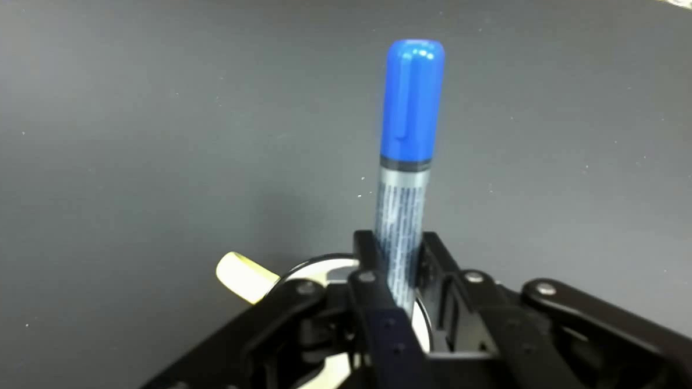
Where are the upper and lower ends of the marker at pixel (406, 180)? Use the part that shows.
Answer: (418, 39) and (394, 314)
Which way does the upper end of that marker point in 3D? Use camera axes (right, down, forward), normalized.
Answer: [0.02, -0.93, -0.37]
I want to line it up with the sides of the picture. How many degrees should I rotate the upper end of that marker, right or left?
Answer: Turn it 5 degrees left
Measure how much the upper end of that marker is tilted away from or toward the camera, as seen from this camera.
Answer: 21 degrees toward the camera
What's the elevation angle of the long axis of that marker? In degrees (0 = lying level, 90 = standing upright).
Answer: 27 degrees
